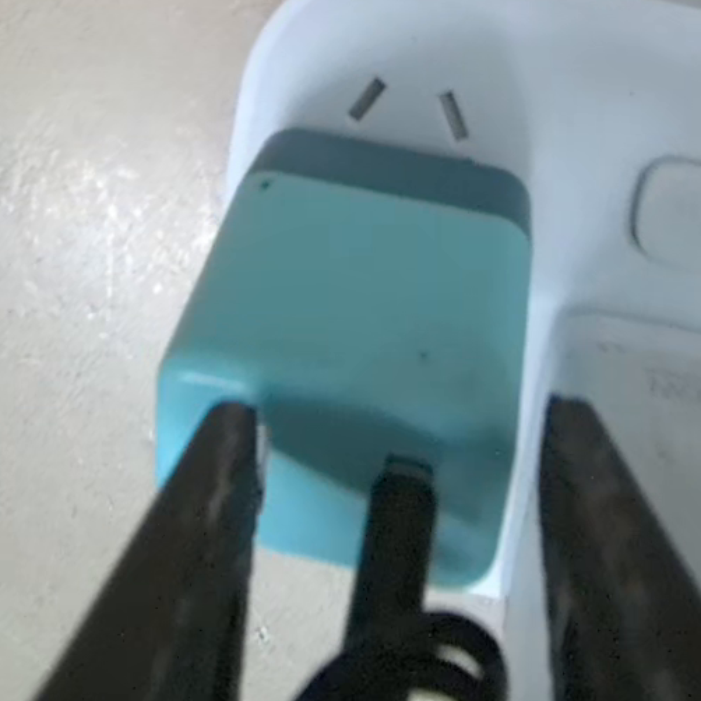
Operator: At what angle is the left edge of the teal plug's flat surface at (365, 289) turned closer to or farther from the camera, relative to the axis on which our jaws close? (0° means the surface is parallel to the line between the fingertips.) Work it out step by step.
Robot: Normal (right, down, forward): x=0.08, y=-0.67, z=-0.74
Line between the fingertips: x=1.00, y=0.00, z=-0.04
Result: Closer by 6°.
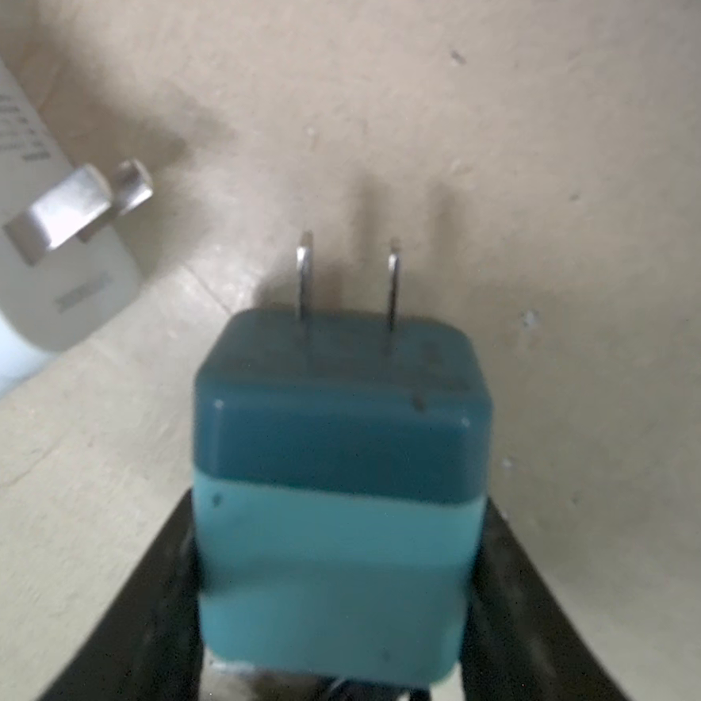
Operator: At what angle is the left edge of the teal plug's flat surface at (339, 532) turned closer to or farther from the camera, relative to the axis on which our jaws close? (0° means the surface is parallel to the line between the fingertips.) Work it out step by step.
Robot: Normal (right, down, forward): x=-0.04, y=0.43, z=-0.90
Line between the fingertips: x=1.00, y=-0.01, z=0.04
Result: Farther by 5°.
